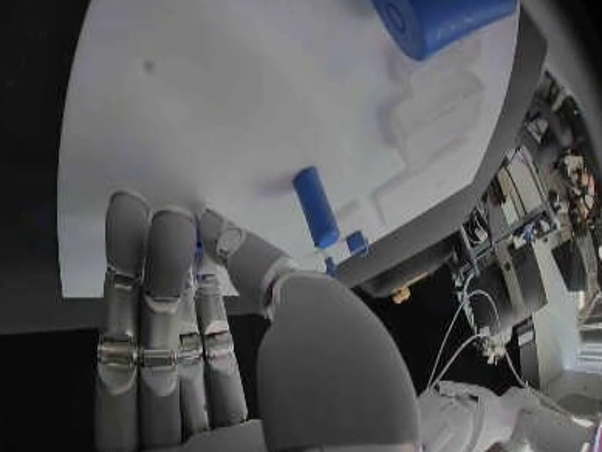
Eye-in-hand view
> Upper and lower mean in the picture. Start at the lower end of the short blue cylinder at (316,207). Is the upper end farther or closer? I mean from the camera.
farther
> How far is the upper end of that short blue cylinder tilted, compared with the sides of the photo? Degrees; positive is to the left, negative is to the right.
20
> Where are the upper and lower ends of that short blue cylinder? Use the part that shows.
(302,170) and (329,245)
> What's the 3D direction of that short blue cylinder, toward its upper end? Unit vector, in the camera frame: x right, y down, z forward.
(-0.31, -0.82, 0.49)
